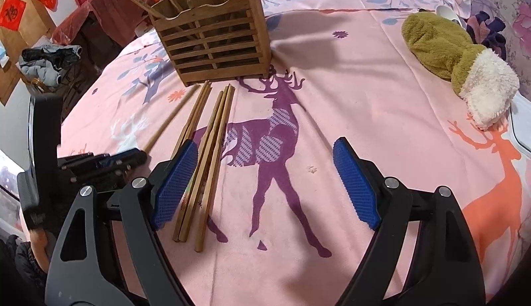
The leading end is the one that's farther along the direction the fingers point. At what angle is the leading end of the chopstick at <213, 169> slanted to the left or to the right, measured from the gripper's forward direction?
Right by 4 degrees
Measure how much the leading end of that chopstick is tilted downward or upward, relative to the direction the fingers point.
Up by 28 degrees
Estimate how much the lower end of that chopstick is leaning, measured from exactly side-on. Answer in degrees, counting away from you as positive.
-26
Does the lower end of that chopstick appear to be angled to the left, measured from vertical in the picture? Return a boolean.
True
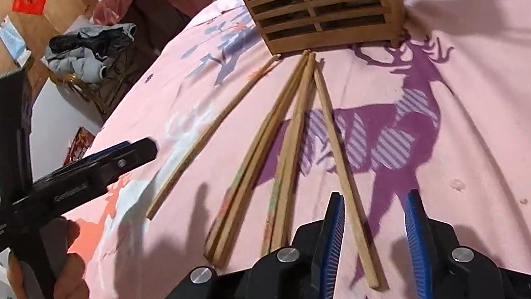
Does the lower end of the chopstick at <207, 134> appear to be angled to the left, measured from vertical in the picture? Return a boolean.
True
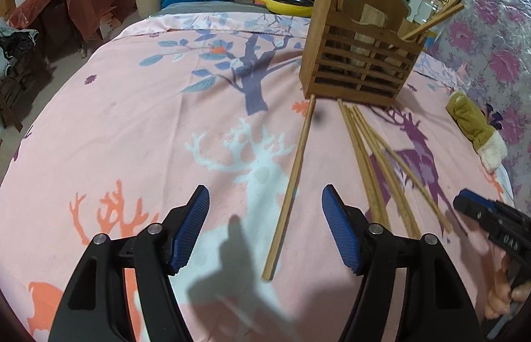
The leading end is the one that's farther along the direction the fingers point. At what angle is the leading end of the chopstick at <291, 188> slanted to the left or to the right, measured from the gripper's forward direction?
Right by 19 degrees
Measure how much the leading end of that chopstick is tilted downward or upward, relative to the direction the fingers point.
Up by 33 degrees
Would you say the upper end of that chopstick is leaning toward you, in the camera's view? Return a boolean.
False
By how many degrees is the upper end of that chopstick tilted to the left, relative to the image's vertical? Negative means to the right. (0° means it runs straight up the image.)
-14
